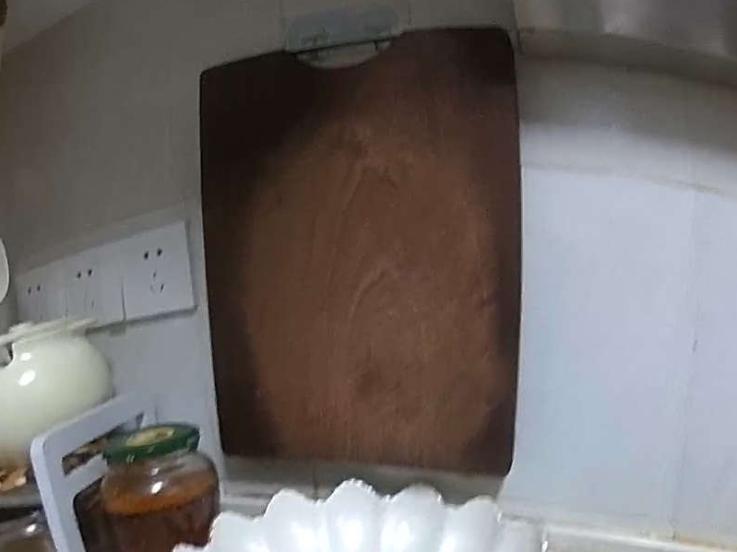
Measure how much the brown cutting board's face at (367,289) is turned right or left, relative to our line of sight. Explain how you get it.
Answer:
Normal (right, down, forward): (-0.30, -0.02, -0.95)
Result: left by 17°
